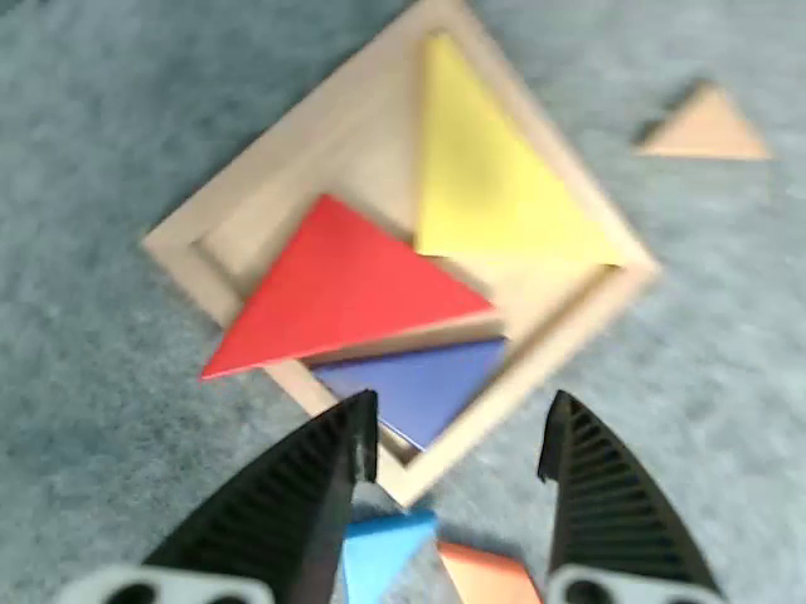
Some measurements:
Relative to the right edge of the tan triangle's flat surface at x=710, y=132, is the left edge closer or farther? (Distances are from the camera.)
closer
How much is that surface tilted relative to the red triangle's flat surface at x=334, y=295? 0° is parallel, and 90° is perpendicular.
10 degrees
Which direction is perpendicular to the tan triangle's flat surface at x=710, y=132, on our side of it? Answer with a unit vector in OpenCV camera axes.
x=0.15, y=0.16, z=-0.98
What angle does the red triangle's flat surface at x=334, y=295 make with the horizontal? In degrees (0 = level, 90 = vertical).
8 degrees
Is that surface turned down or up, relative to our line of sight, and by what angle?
0 degrees
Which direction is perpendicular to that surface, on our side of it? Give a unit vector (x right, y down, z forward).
x=0.22, y=0.01, z=-0.98
